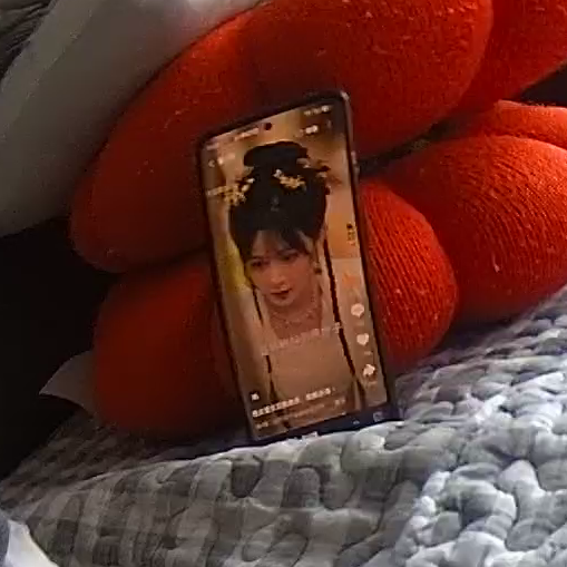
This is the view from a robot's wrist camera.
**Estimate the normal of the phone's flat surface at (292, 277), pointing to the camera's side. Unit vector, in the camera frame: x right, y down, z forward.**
[-0.29, 0.06, -0.96]

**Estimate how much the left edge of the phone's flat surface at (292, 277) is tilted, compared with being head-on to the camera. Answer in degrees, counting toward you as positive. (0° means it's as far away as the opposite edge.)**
-16

